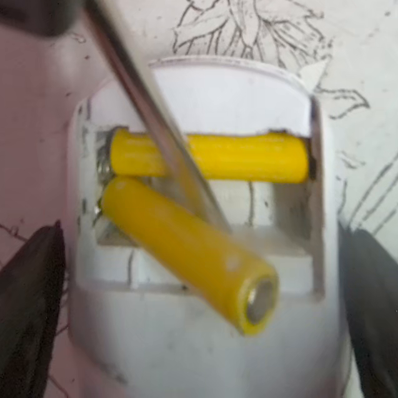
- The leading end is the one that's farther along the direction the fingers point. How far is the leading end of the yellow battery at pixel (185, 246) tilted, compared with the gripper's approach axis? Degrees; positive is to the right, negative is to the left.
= -46
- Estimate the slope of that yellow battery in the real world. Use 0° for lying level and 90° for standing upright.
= 33 deg
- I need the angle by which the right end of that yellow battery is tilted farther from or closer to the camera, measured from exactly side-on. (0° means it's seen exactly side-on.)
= closer by 35 deg
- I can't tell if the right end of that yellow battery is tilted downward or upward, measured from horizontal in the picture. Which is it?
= down
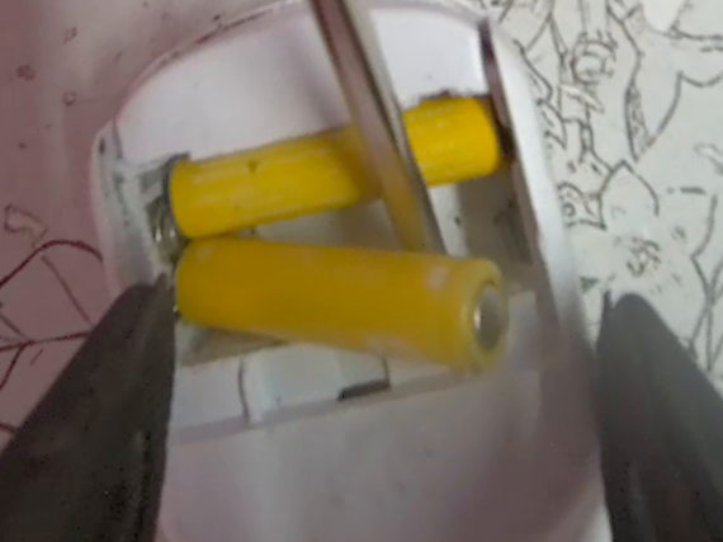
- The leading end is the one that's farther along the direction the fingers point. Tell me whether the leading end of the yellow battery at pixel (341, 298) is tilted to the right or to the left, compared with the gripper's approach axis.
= left
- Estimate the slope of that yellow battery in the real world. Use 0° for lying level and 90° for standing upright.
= 22 deg
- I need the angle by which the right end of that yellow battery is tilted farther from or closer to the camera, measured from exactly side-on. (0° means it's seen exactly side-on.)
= closer by 33 deg
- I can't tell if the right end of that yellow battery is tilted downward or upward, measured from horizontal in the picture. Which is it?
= down
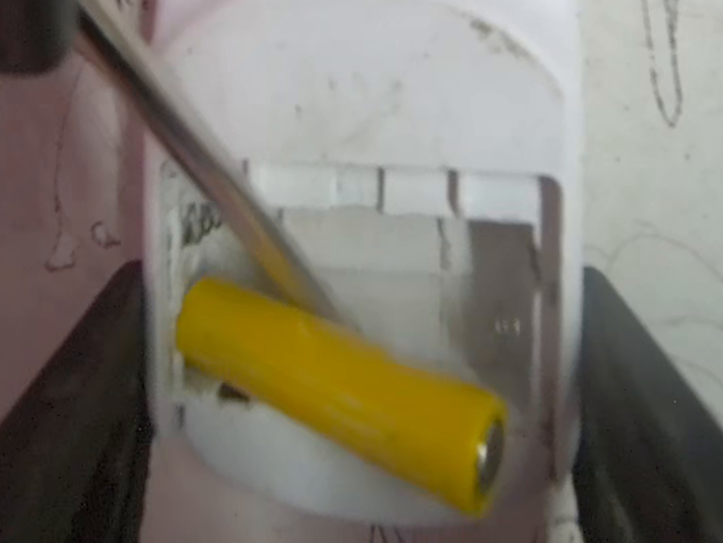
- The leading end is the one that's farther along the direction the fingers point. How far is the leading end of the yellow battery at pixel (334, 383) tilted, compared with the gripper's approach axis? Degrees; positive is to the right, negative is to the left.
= -63
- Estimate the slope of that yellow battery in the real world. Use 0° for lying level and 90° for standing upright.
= 17 deg
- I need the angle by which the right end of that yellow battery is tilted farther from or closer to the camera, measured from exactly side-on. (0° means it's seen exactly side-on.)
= closer by 16 deg
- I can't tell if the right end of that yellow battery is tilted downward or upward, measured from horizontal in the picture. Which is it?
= down
